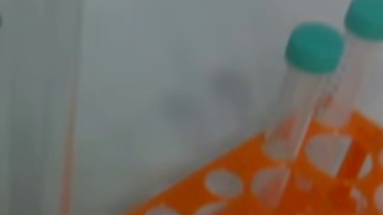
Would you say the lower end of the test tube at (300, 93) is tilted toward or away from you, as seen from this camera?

Away from me

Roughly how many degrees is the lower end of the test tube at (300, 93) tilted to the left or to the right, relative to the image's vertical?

To the left by 20°

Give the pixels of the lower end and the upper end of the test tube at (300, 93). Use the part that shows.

(276, 160) and (325, 25)

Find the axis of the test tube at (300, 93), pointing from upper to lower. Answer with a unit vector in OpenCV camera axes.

x=-0.12, y=0.64, z=0.76

